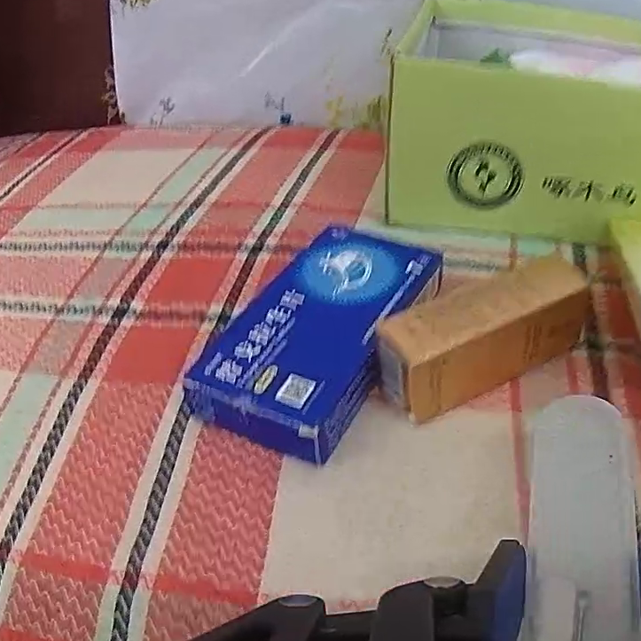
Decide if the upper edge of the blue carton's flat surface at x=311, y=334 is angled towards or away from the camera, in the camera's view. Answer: away from the camera
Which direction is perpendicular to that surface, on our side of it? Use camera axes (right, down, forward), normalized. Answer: [-0.06, -0.77, -0.63]
